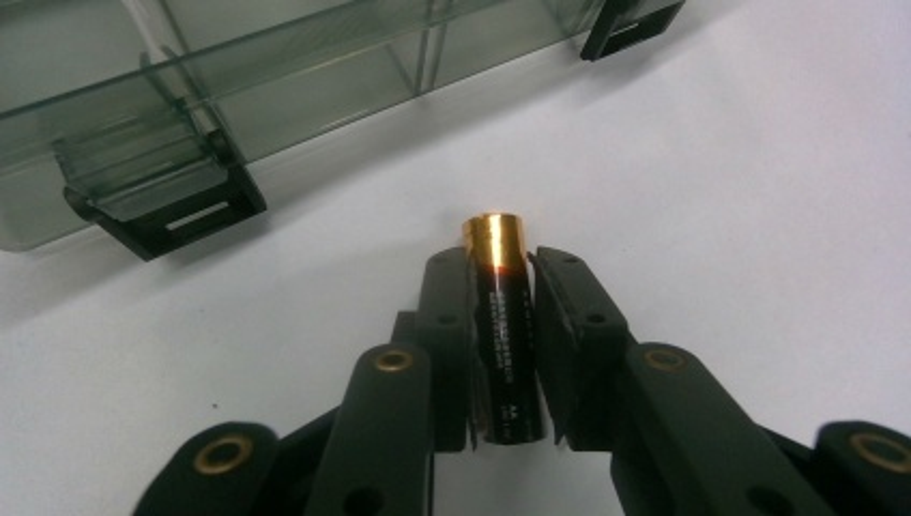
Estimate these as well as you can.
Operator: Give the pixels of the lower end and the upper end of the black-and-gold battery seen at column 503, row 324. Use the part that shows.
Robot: column 512, row 444 and column 493, row 213
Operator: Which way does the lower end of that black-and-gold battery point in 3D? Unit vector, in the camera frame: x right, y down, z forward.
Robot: (0.07, 0.98, -0.16)
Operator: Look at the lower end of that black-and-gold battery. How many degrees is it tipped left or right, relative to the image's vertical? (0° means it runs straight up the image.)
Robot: Right by 5 deg.
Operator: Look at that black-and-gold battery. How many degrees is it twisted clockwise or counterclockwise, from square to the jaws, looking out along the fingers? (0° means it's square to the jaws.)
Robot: Counterclockwise by 4 deg.
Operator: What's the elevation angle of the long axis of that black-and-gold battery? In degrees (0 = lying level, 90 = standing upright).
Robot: 2 deg.
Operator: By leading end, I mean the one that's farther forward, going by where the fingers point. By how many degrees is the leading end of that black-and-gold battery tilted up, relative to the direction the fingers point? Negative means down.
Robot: 63
